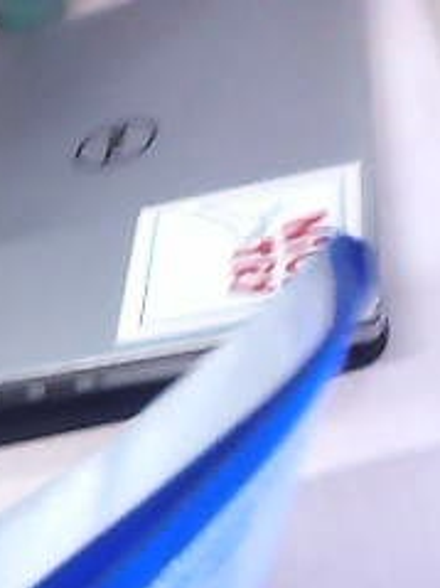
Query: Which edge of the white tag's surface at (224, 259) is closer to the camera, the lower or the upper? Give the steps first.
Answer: Normal (right, down, forward): x=-0.23, y=-0.79, z=-0.57
Result: The lower edge
